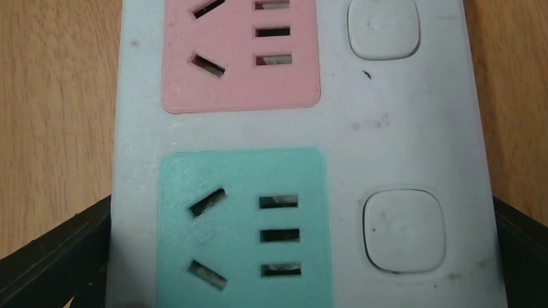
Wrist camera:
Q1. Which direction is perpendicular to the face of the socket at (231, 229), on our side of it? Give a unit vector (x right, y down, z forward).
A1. x=-0.13, y=0.00, z=-0.99

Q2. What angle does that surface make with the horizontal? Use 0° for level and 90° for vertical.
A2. 1 degree

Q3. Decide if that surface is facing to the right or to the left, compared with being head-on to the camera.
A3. to the left

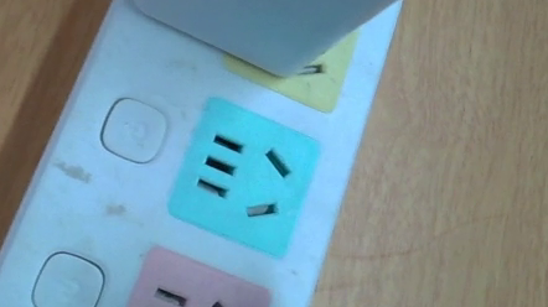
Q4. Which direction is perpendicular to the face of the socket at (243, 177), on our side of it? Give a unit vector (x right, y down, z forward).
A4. x=0.39, y=-0.17, z=-0.90

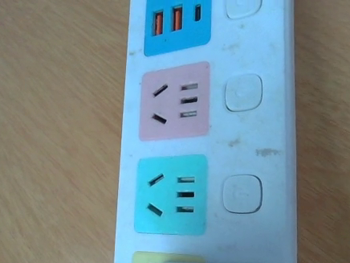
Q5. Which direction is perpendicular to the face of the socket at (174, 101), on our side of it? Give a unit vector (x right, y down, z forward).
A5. x=-0.40, y=-0.31, z=-0.86

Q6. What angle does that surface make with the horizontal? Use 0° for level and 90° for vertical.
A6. 1 degree

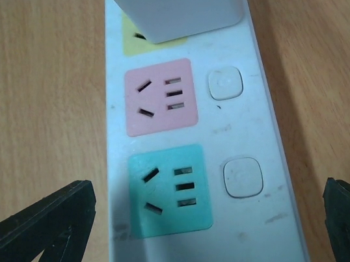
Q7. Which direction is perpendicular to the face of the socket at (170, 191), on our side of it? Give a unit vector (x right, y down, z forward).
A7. x=-0.29, y=-0.22, z=-0.93

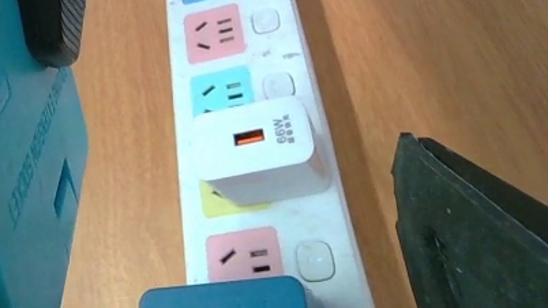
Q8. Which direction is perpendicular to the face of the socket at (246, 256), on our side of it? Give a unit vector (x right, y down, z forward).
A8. x=-0.18, y=-0.31, z=-0.93

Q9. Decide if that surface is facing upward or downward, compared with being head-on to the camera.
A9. upward

